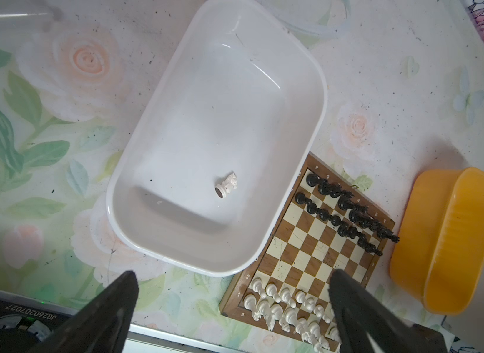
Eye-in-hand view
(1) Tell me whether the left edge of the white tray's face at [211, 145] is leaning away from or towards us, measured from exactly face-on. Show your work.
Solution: Normal (right, down, forward): [0.35, 0.13, -0.93]
Result: Towards us
